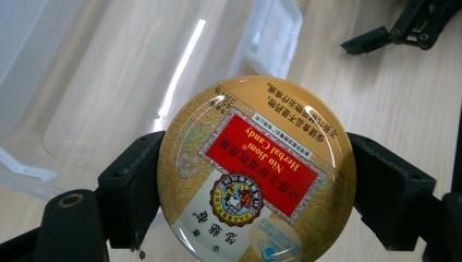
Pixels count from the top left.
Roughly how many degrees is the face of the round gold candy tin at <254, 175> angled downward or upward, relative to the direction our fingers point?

21 degrees upward

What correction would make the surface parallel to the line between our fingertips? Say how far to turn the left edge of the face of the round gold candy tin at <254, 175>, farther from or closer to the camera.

Turn it 1 degree closer to the camera

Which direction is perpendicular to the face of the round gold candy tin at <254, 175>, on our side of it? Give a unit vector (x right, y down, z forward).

x=-0.01, y=-0.06, z=-1.00

